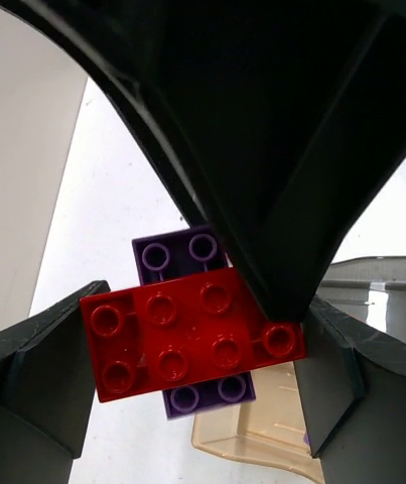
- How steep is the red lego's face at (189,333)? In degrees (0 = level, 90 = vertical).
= 40 degrees
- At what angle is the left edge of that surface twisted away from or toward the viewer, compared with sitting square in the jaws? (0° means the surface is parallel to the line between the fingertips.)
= 3 degrees toward
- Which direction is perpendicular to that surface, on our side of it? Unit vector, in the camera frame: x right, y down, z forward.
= (0.03, -0.06, -1.00)
